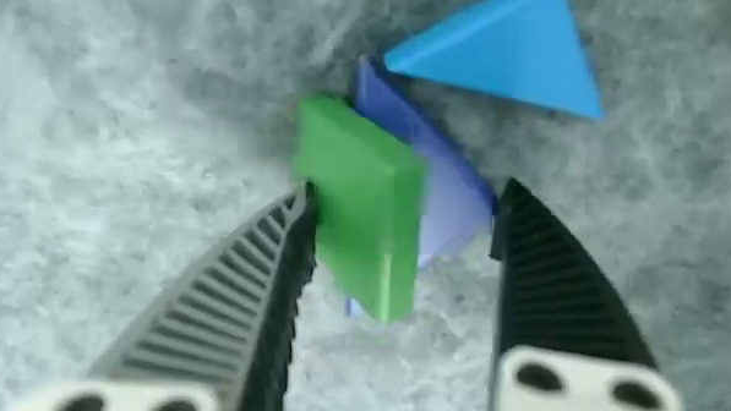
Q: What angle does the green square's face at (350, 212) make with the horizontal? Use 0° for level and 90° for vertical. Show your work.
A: Normal (right, down, forward): (-0.79, 0.31, -0.53)
Up: (-0.01, 0.56, -0.83)
Result: 51°
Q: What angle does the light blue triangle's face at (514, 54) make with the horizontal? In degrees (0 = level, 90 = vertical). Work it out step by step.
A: Normal (right, down, forward): (0.01, 0.59, -0.80)
Up: (-0.01, 0.56, -0.83)
Result: 3°
